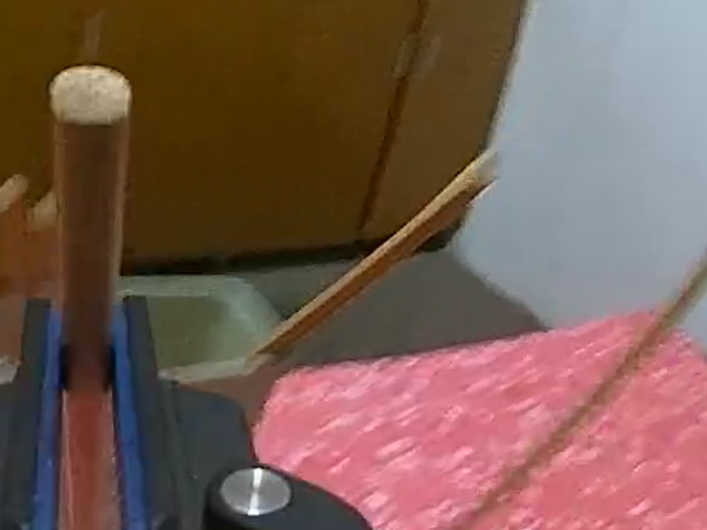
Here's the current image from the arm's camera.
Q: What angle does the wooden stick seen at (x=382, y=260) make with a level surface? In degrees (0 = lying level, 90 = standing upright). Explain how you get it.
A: Ends: left (x=263, y=355); right (x=496, y=160)
Axis, right to left (right, down, forward): x=-0.69, y=0.57, z=0.45
Up: x=0.28, y=-0.86, z=-0.43
Result: 61 degrees
